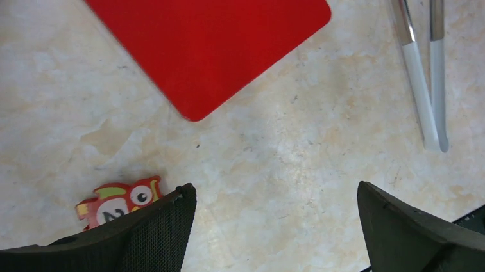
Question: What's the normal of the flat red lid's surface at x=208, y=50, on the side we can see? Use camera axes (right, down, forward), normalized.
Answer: (0.20, -0.01, -0.98)

